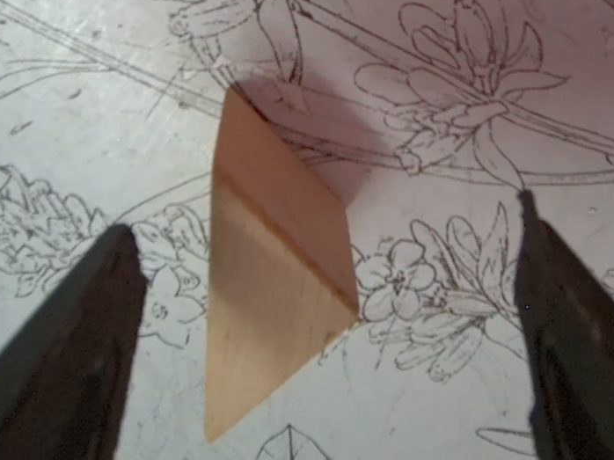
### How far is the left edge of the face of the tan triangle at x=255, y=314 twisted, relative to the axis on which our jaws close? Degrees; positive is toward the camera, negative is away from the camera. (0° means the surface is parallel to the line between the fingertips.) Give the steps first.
Normal (right, down, forward): x=-0.07, y=0.63, z=-0.77
Line between the fingertips: x=1.00, y=0.02, z=-0.03
Result: -2

